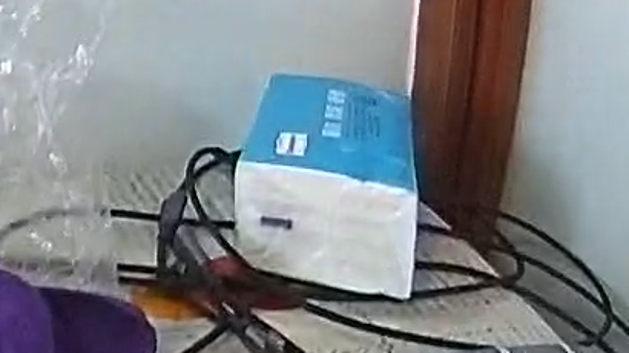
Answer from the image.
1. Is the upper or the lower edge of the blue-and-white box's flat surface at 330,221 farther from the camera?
The lower edge.
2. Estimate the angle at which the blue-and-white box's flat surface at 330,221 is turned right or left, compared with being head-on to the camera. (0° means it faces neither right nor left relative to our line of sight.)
Left by 4 deg.
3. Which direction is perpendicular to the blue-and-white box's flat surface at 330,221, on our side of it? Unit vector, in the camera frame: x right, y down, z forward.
[-0.08, 0.35, -0.93]
